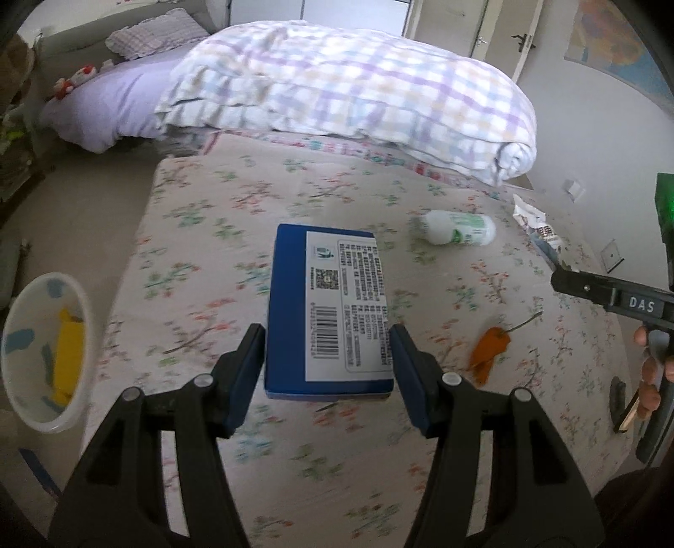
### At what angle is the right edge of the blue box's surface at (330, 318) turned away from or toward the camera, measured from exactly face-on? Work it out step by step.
Normal (right, down, forward): [0.21, -0.51, -0.84]
Result: 11 degrees away from the camera

